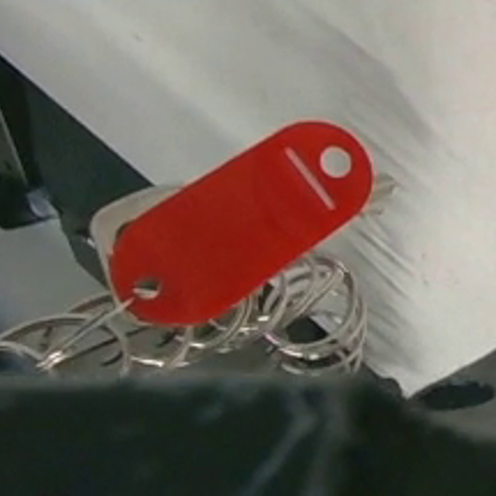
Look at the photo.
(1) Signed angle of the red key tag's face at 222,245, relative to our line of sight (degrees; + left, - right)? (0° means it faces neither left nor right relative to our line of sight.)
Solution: -14
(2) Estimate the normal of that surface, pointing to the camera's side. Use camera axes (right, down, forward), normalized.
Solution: (0.26, 0.05, -0.97)
